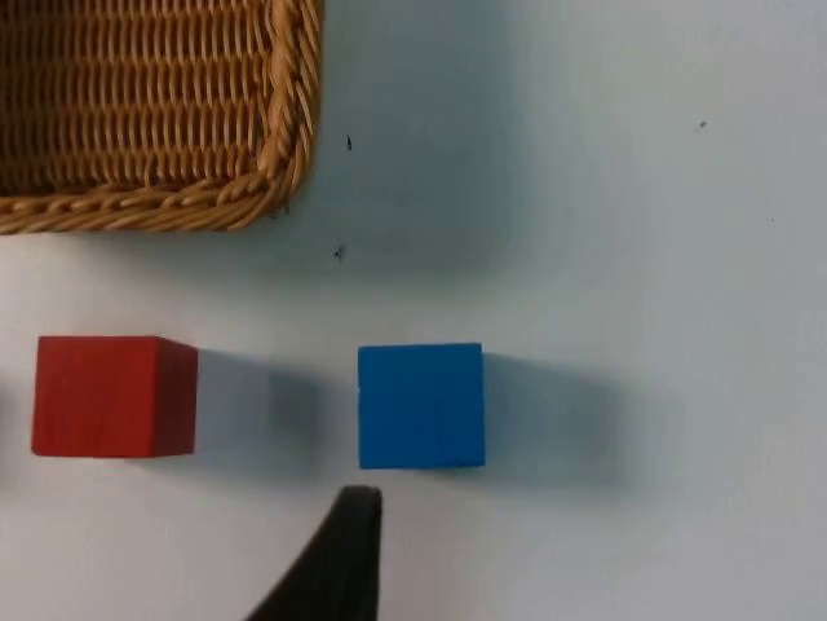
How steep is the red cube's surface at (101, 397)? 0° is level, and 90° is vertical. 1 degree
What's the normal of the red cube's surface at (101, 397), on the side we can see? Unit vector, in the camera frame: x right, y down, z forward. [-0.06, -0.18, -0.98]
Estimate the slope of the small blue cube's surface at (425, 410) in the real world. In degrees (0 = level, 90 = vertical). 1 degree
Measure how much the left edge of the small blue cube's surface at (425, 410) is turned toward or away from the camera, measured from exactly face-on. 3 degrees away
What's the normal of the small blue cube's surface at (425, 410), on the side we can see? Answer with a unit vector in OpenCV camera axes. [-0.07, -0.18, -0.98]
